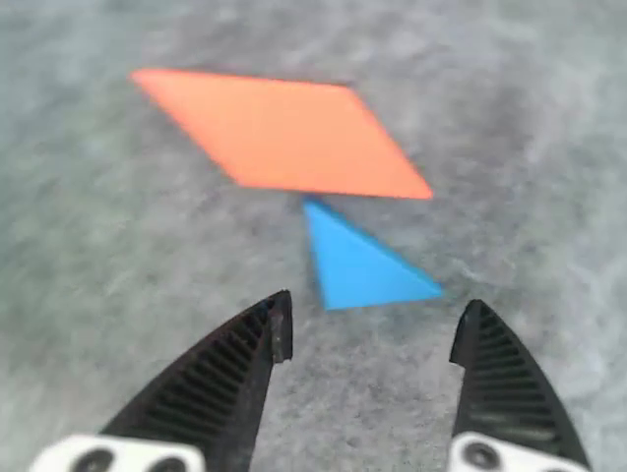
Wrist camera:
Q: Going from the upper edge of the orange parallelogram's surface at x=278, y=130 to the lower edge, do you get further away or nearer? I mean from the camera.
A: Further away
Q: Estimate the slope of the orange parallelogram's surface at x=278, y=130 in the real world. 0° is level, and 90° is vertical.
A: 3°
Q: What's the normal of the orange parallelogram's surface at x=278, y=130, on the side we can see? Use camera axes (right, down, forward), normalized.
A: x=0.09, y=0.42, z=-0.90
